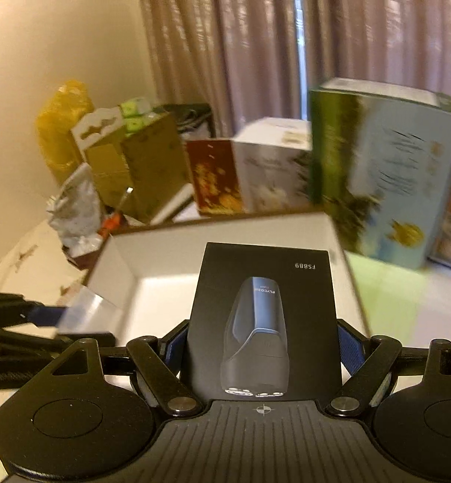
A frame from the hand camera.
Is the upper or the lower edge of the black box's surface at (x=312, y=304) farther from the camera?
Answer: the upper edge
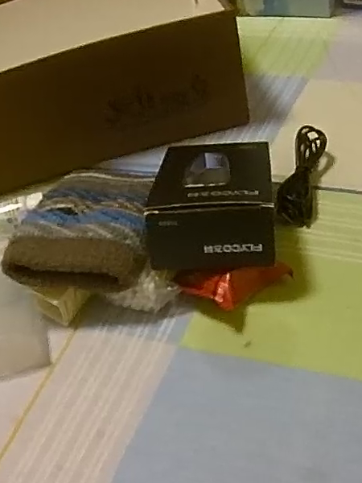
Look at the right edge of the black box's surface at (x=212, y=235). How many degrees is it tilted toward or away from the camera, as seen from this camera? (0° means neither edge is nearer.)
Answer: 2° toward the camera
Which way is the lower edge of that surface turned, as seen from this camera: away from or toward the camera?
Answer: away from the camera
